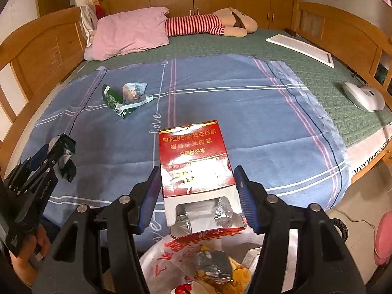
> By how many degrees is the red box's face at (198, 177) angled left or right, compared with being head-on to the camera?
Left by 3 degrees
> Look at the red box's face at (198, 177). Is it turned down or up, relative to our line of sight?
Up
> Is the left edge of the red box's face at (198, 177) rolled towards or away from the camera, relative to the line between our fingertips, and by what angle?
Away by 3 degrees
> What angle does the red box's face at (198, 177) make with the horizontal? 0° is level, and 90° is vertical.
8 degrees
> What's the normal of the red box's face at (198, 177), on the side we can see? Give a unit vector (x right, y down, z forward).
x=-0.07, y=-0.46, z=-0.88
